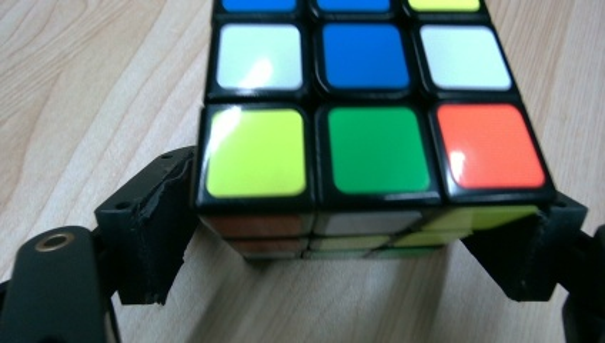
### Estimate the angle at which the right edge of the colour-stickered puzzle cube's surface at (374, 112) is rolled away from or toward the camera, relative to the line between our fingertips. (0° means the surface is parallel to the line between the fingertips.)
2 degrees away from the camera

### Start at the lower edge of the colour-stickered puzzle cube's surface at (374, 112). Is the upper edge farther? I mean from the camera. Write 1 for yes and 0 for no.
1

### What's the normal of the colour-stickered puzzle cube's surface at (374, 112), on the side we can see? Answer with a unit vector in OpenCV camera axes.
[0.04, -0.37, -0.93]

